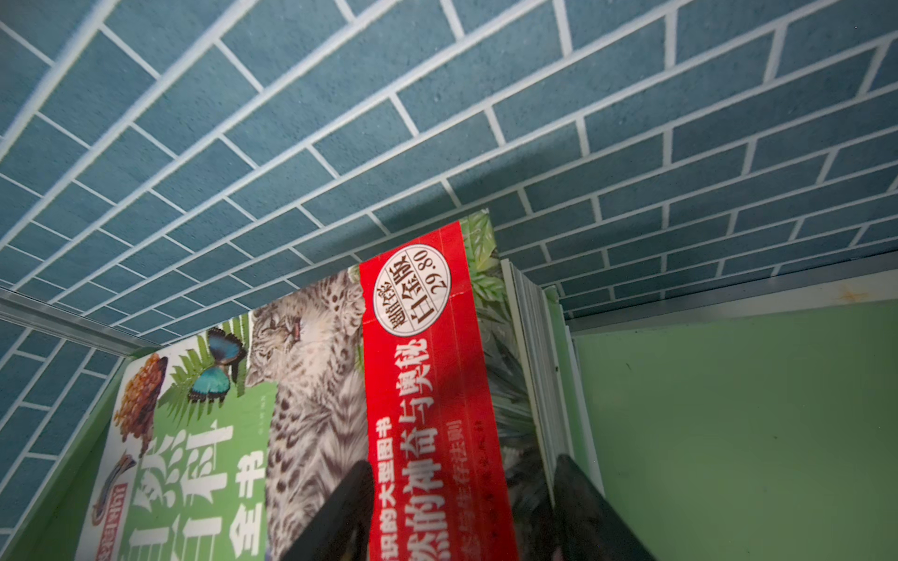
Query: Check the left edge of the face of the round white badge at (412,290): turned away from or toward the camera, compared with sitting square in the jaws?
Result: away
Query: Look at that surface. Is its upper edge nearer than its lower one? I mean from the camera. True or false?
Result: false
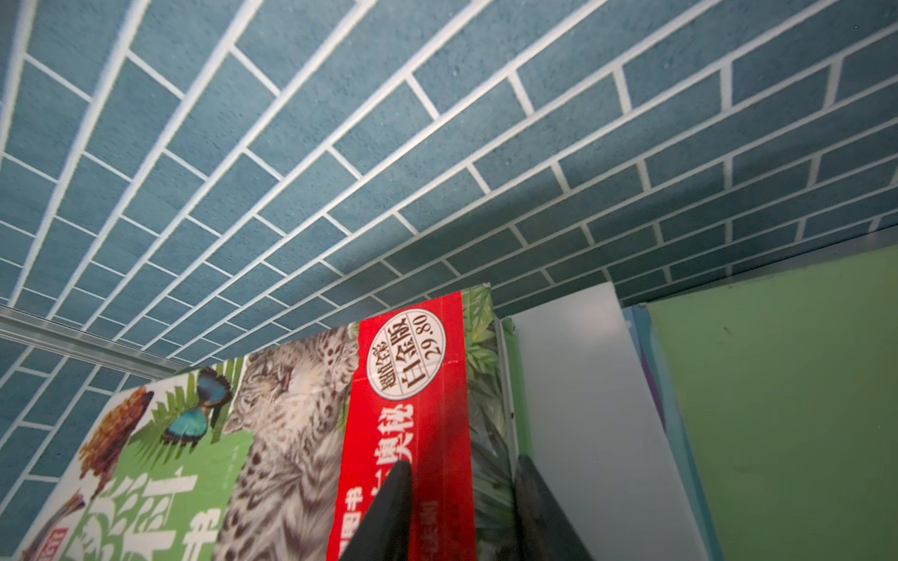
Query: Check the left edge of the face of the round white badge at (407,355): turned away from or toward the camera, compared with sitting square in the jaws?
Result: away
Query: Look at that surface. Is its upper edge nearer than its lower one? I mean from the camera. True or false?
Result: false
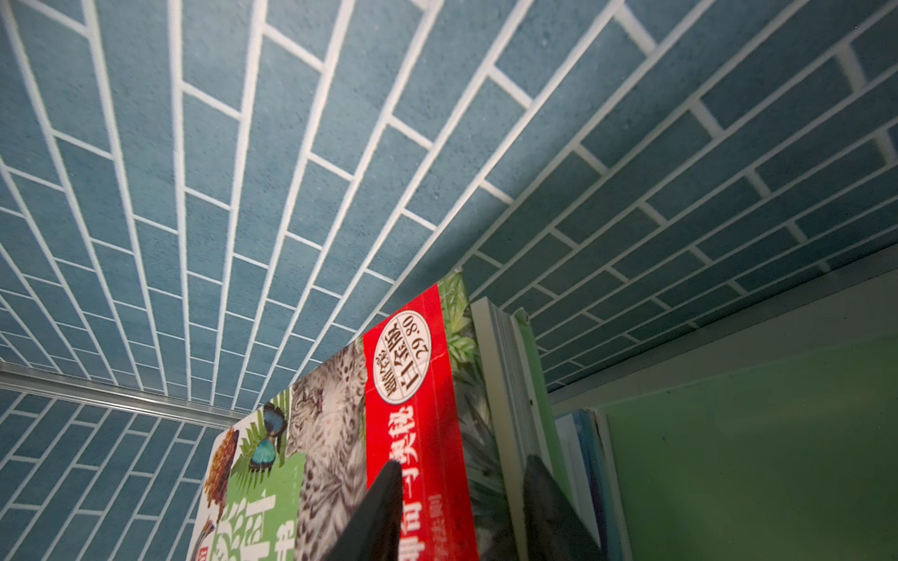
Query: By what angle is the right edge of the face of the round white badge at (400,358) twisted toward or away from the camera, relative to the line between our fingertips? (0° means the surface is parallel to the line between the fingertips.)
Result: 44° toward
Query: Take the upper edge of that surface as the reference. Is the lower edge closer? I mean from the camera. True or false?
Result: true
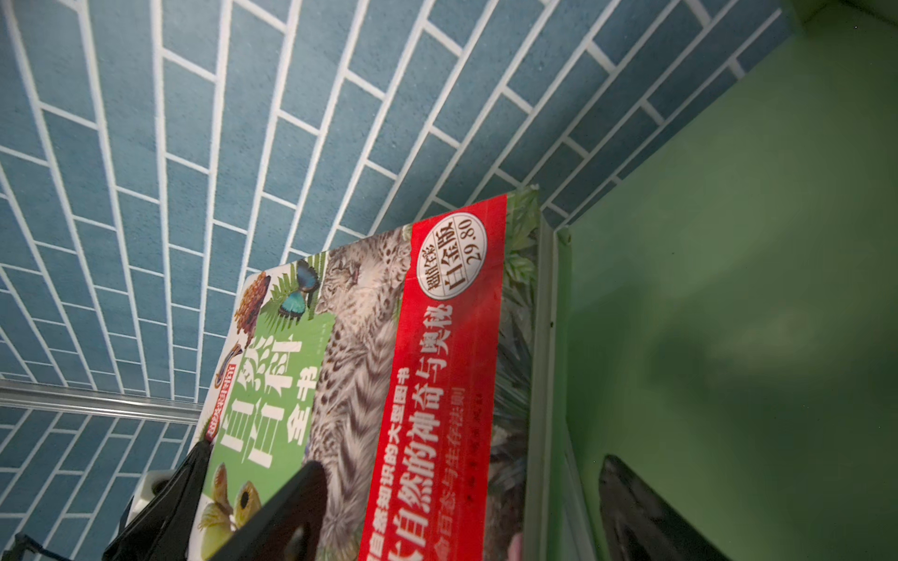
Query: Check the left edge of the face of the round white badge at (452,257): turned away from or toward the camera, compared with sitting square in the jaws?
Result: away
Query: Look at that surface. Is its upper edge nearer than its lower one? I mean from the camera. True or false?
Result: false
